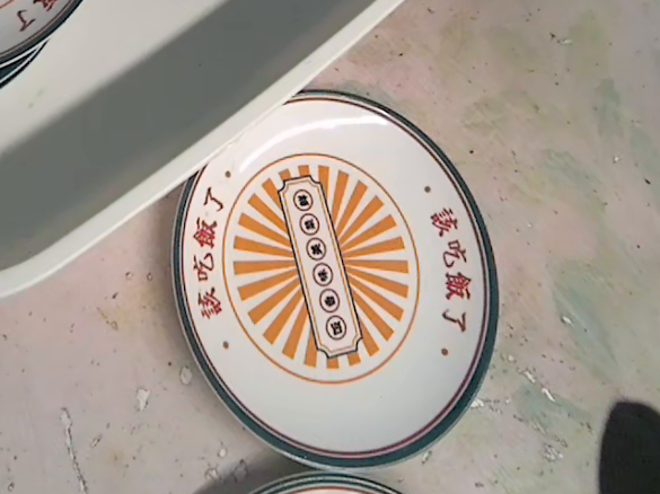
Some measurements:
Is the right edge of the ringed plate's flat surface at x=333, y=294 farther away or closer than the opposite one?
Farther away.
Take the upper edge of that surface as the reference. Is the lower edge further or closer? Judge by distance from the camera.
Closer.
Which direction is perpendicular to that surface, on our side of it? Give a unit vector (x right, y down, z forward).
(0.33, -0.20, -0.92)
